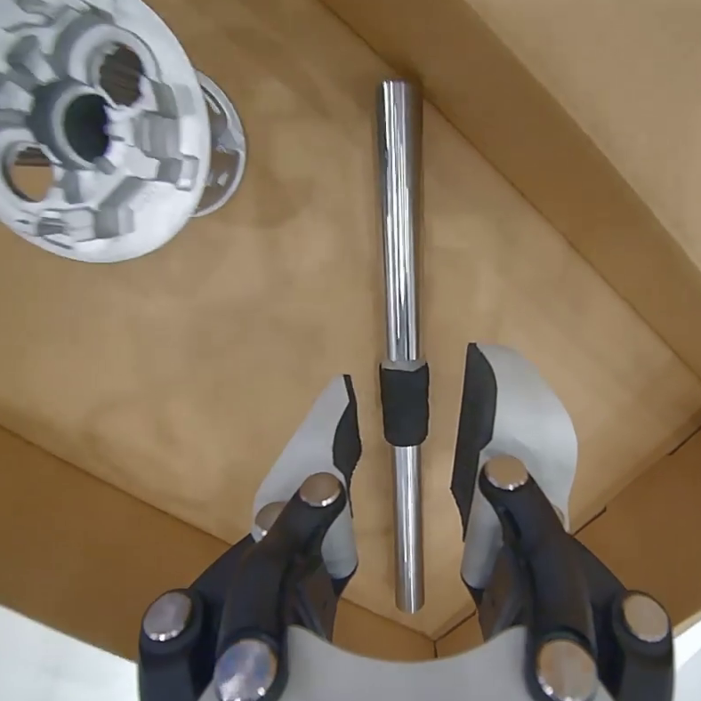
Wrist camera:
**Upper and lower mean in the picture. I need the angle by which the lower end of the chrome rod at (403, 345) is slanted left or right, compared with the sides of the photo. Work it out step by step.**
Ends: lower (410, 613); upper (395, 79)
Result: 2° right

